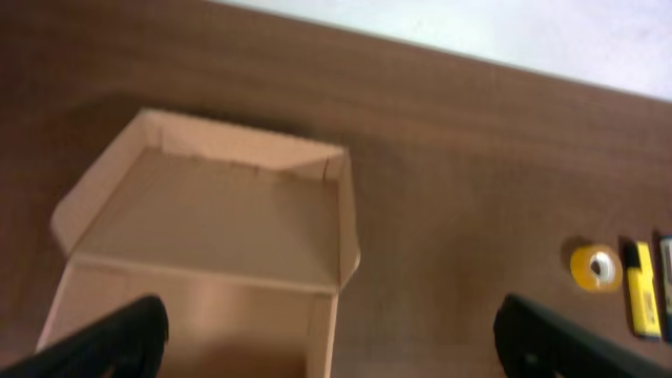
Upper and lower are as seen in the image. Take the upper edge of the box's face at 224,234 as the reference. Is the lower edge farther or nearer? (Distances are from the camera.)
nearer
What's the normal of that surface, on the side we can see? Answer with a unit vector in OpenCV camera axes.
x=0.26, y=-0.73, z=-0.63
